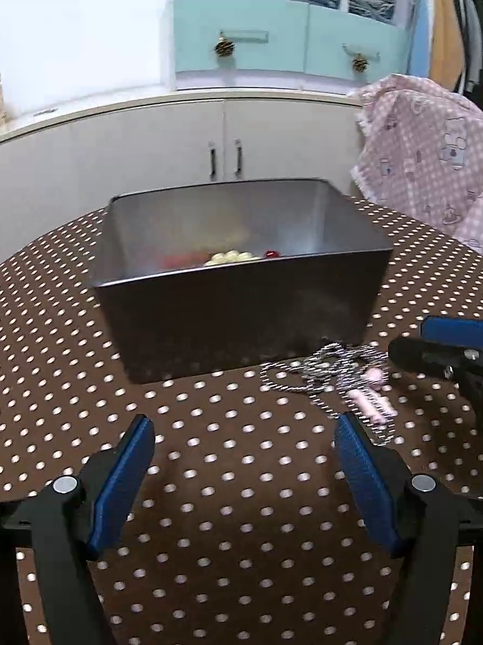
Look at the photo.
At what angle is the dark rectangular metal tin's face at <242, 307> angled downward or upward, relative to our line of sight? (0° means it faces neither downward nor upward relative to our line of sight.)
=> 43 degrees downward
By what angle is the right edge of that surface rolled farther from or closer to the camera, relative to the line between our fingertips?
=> 13 degrees farther from the camera
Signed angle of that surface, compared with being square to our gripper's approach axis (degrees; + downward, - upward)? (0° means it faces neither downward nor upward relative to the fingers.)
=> 32
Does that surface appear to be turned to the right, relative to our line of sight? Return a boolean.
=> True
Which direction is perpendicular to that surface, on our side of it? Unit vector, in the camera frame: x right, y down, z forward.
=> x=0.22, y=0.69, z=-0.69
